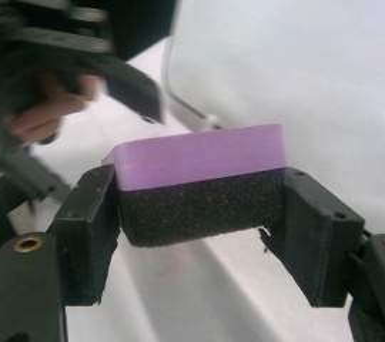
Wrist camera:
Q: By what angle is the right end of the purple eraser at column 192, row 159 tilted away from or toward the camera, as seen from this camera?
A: Away from the camera by 7 degrees
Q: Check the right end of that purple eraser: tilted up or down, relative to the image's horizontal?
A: Up
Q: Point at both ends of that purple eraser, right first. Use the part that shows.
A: column 283, row 146 and column 104, row 173
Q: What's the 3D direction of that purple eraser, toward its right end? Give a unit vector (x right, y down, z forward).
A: x=0.98, y=-0.15, z=0.10
